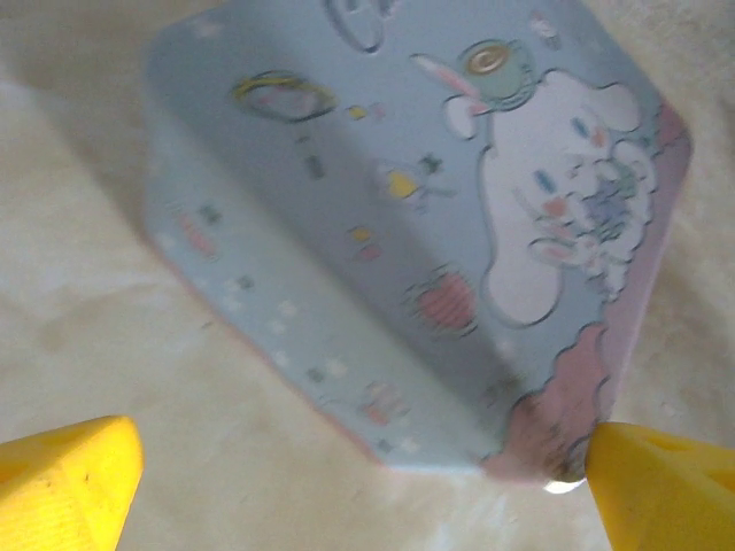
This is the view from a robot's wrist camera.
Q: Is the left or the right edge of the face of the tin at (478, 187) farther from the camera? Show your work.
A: Normal (right, down, forward): (0.45, -0.33, -0.83)
Result: right
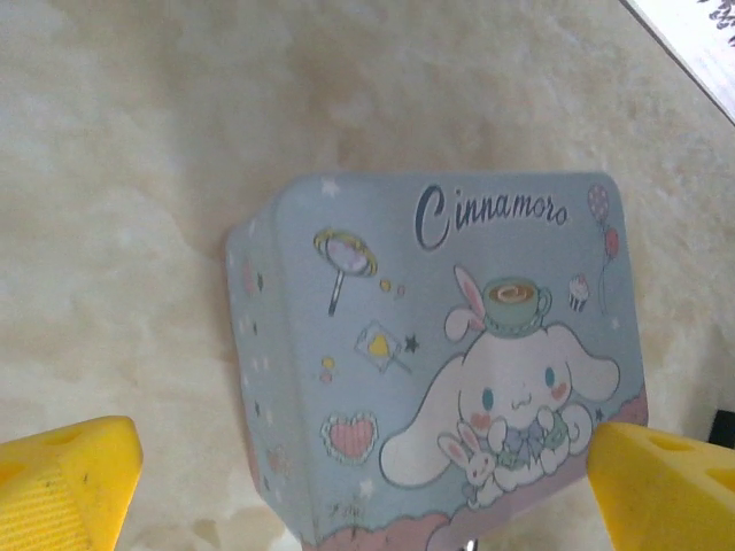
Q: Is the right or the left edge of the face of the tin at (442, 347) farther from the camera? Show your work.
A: Normal (right, down, forward): (0.51, -0.06, -0.86)
Result: right
